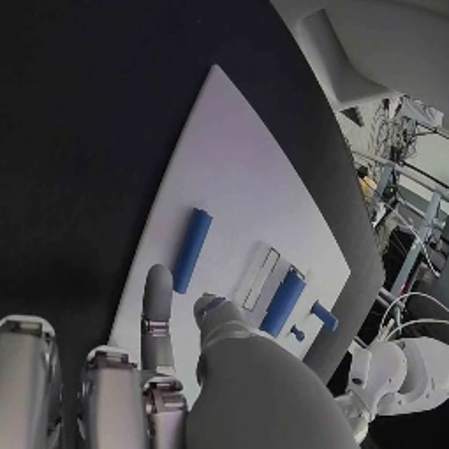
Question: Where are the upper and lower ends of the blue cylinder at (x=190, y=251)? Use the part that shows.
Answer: (x=203, y=211) and (x=177, y=291)

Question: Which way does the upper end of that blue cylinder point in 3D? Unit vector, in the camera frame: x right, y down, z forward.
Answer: (0.41, -0.91, -0.02)

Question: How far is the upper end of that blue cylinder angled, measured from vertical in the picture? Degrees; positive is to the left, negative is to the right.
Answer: -18

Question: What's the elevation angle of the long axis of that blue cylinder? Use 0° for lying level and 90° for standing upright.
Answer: 0°

